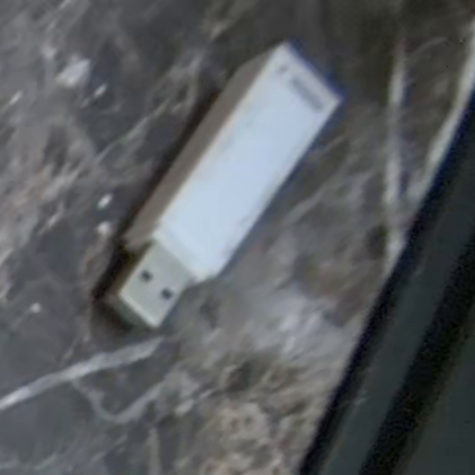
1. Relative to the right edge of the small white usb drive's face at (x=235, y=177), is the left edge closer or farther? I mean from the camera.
closer
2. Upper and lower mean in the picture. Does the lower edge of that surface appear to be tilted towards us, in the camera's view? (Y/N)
Y
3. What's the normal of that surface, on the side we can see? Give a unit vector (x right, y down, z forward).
[0.74, -0.21, -0.64]
